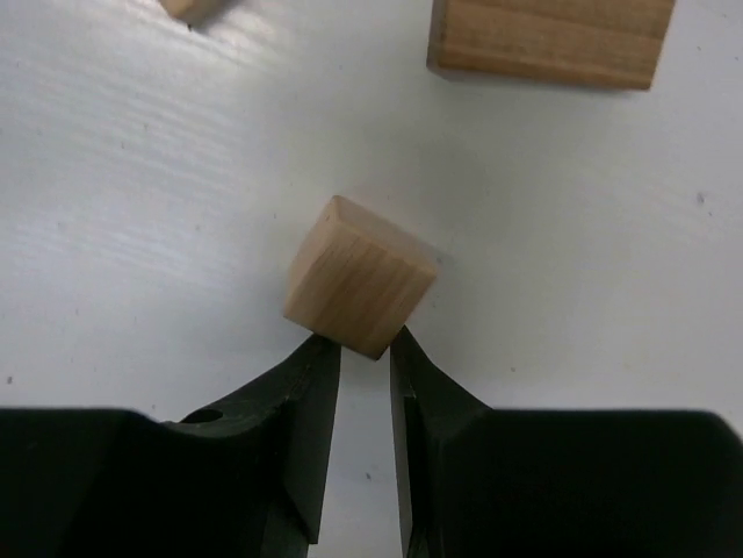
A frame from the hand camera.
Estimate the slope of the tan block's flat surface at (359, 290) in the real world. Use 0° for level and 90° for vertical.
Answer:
7 degrees
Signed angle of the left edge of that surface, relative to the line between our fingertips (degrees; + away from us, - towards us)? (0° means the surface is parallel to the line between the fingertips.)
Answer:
-4
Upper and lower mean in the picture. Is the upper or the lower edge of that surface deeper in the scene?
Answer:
the lower edge
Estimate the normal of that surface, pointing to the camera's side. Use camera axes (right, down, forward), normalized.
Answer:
(0.03, 0.30, -0.95)
